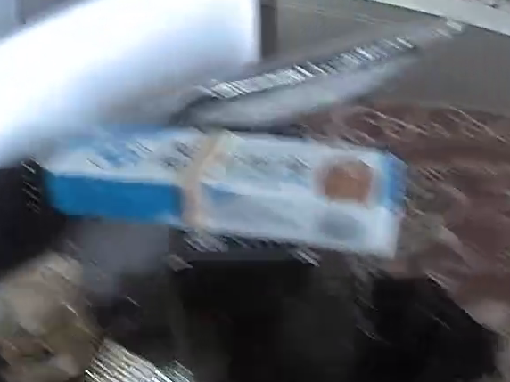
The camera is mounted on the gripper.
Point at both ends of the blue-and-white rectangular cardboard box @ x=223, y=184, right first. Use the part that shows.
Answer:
x=404, y=209 and x=42, y=166
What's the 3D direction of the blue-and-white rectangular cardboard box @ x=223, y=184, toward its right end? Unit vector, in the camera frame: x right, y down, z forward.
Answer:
x=0.97, y=0.12, z=-0.19
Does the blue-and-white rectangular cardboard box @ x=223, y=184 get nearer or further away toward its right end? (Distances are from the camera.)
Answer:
Nearer
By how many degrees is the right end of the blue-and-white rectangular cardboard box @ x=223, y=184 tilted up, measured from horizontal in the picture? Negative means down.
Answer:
-7
